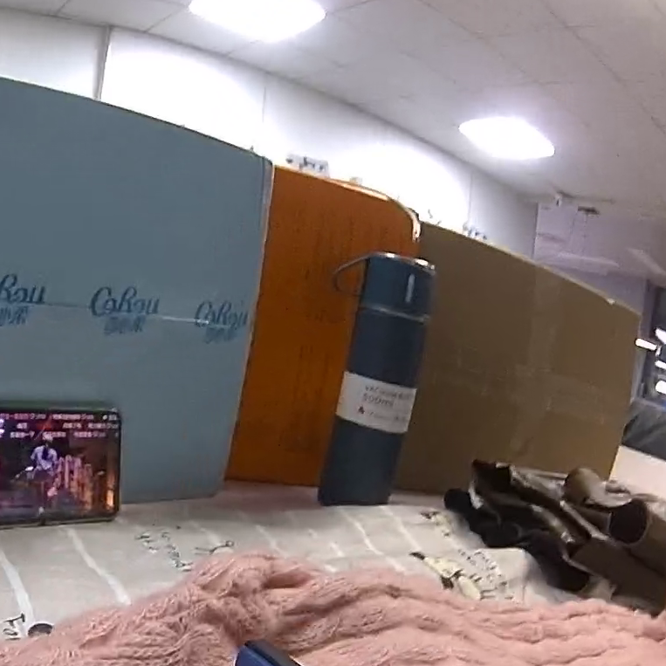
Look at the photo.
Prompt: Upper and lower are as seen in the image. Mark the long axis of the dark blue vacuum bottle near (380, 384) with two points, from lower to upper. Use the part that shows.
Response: (351, 512) and (402, 256)

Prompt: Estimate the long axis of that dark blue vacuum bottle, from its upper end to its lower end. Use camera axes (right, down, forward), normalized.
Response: (-0.19, 0.98, 0.03)

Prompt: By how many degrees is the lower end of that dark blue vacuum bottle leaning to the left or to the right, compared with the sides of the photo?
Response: 11 degrees left

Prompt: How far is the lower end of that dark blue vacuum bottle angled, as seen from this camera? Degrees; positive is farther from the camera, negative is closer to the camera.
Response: 5

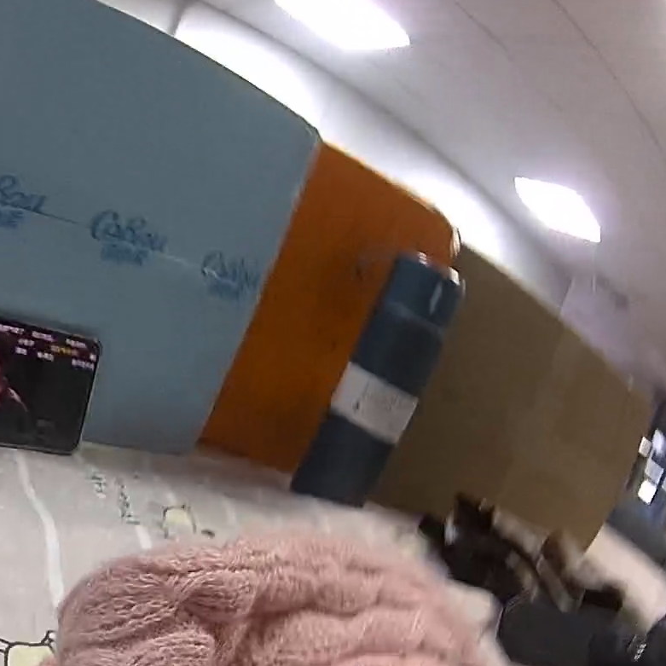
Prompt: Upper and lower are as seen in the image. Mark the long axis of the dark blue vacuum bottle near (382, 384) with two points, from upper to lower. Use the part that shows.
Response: (435, 260) and (321, 507)

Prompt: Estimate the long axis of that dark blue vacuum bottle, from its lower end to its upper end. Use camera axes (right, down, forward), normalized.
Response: (0.42, -0.91, -0.03)

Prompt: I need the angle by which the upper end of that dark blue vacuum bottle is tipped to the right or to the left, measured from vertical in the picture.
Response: 25 degrees right

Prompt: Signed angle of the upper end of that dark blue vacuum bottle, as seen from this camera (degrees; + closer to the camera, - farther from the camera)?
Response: 4

